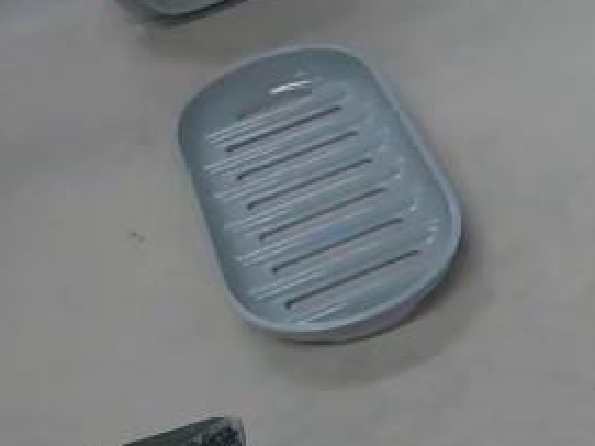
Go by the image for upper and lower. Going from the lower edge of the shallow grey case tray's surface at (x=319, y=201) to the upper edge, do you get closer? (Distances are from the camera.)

No

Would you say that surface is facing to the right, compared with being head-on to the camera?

No

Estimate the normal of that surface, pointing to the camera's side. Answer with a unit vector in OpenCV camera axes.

(-0.28, -0.66, -0.70)

